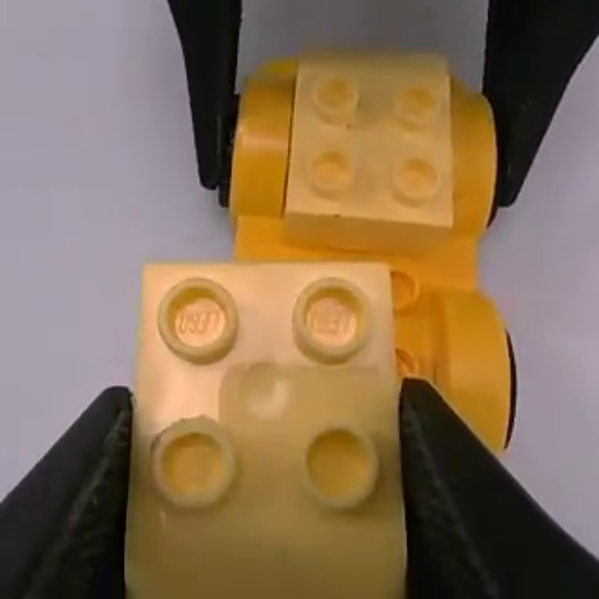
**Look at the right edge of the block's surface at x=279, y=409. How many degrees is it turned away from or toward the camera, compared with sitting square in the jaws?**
1 degree away.

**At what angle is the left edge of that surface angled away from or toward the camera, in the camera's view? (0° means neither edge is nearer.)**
1 degree toward.

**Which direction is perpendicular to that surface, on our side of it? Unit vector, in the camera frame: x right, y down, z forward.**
x=0.04, y=-0.20, z=-0.98

